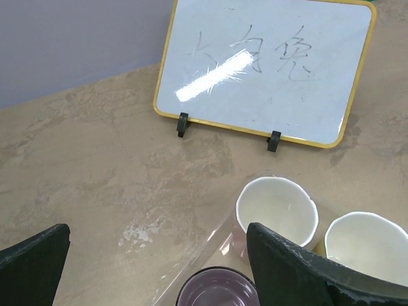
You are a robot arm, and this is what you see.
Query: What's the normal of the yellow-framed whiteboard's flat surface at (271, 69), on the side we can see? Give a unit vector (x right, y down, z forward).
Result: [-0.15, -0.04, -0.99]
